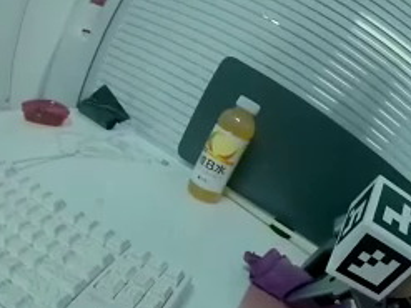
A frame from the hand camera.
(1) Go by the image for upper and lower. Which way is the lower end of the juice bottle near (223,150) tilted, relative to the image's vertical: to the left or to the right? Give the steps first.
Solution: Ends: lower (199,199); upper (251,100)
Result: left
